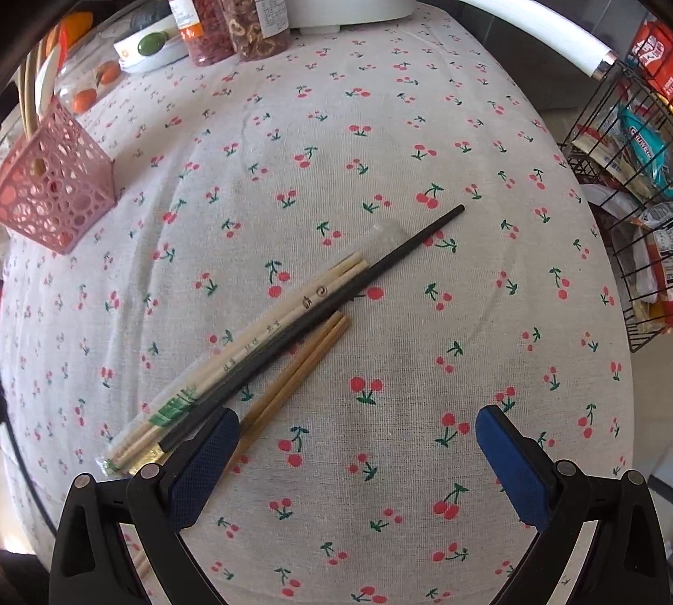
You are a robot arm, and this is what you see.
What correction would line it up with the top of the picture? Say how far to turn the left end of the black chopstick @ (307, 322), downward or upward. Turn it 38° upward
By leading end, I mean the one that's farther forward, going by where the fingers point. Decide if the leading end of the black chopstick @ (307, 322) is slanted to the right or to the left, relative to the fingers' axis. To the right
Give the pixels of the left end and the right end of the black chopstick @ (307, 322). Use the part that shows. (159, 446) and (464, 206)
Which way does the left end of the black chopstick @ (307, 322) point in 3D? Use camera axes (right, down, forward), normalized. (-0.79, 0.60, -0.13)
